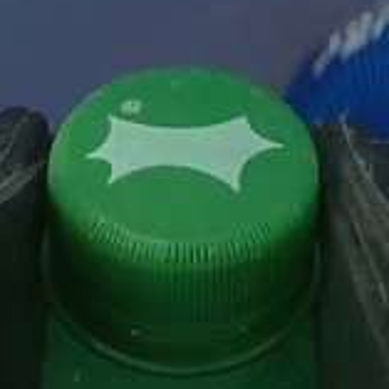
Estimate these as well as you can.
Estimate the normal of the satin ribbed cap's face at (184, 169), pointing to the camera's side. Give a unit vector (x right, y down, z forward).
(0.06, -0.61, -0.79)
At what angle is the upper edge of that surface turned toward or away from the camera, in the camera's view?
39 degrees away
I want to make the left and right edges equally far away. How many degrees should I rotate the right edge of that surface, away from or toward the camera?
turn it 4 degrees toward the camera
